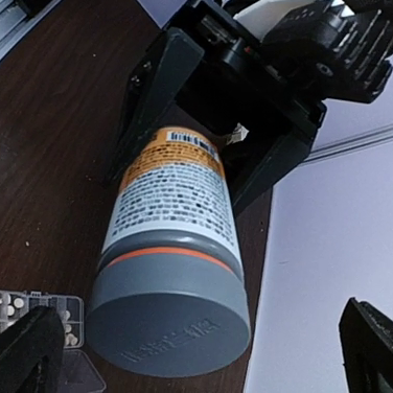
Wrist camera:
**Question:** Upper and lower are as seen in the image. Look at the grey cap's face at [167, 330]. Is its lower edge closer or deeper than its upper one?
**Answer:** Deeper

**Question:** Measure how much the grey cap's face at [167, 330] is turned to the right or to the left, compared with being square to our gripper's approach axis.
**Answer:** 1° to the right

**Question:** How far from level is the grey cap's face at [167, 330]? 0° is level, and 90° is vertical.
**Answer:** 65°

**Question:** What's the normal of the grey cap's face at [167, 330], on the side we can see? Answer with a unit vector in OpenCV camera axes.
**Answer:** [0.01, 0.52, -0.85]

